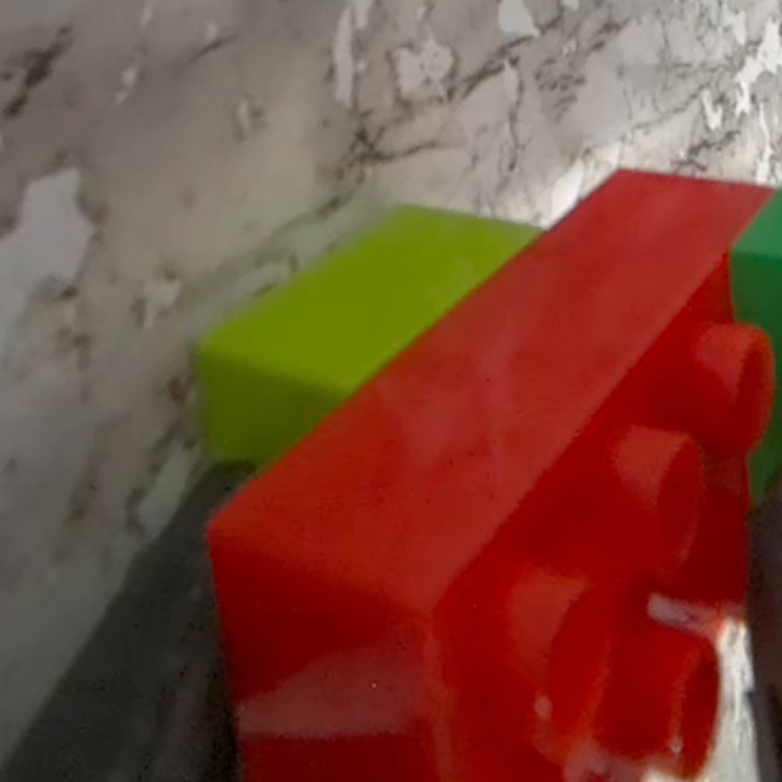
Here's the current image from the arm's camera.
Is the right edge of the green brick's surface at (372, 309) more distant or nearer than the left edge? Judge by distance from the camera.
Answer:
Nearer.
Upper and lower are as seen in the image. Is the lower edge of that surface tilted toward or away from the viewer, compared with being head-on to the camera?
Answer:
Toward.
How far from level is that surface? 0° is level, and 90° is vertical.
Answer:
86°.
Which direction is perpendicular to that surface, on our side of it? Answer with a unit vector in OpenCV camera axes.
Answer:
x=-0.08, y=-0.84, z=-0.53
